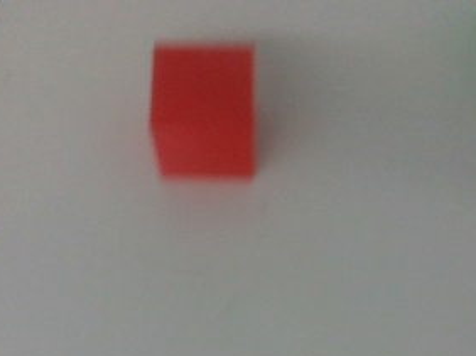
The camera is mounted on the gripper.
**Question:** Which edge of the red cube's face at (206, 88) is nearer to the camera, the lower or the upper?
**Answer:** the lower edge

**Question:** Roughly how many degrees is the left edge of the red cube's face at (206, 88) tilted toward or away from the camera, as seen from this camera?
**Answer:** 4° away from the camera

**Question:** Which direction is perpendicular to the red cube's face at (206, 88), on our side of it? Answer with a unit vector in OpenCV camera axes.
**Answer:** [-0.03, -0.46, -0.89]

